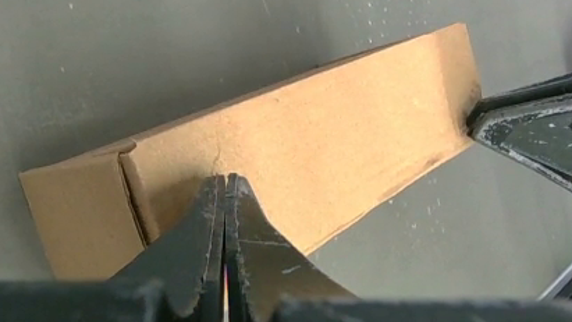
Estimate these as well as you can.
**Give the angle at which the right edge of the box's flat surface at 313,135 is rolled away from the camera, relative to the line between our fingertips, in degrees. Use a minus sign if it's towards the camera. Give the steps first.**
Normal (right, down, forward): [0.68, -0.07, -0.73]
Line between the fingertips: [1.00, -0.01, 0.10]
Result: 37

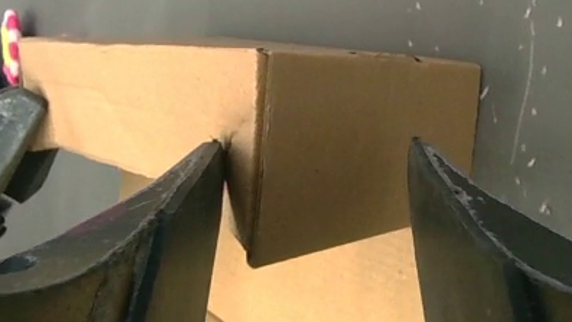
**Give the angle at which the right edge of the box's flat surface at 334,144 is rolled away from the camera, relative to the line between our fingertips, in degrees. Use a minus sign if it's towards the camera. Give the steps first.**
Normal (right, down, forward): [0.62, 0.22, -0.76]
Line between the fingertips: [1.00, 0.01, -0.07]
Result: 42

